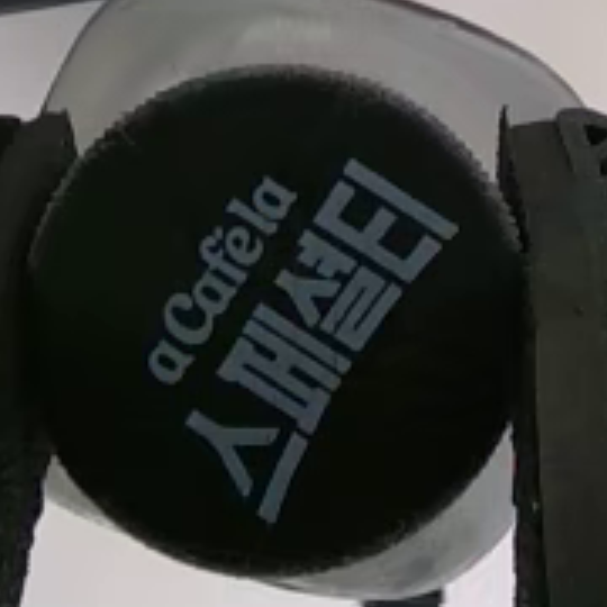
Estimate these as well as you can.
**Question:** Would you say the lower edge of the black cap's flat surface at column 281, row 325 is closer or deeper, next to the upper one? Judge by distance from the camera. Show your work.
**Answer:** Normal (right, down, forward): x=-0.09, y=0.23, z=-0.97
Result: Deeper

